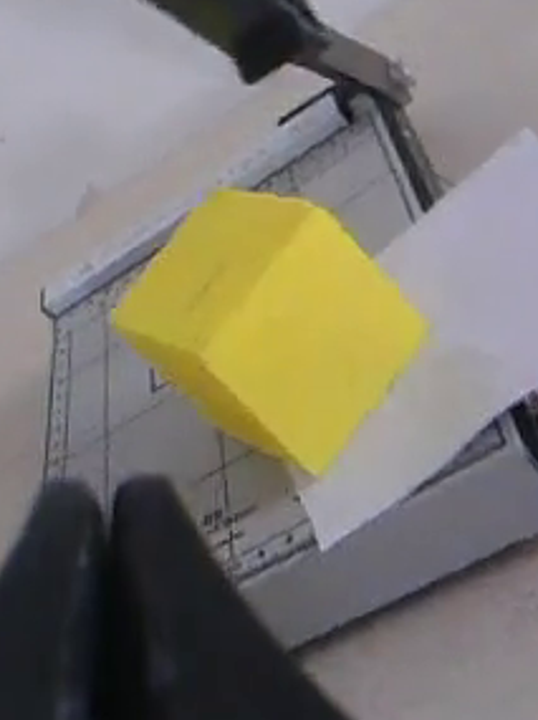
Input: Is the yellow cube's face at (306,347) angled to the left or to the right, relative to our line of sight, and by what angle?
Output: 34° right.
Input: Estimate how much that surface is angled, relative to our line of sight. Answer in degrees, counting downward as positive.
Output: 11
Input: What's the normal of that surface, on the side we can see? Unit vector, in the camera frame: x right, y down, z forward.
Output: [0.53, 0.17, -0.83]
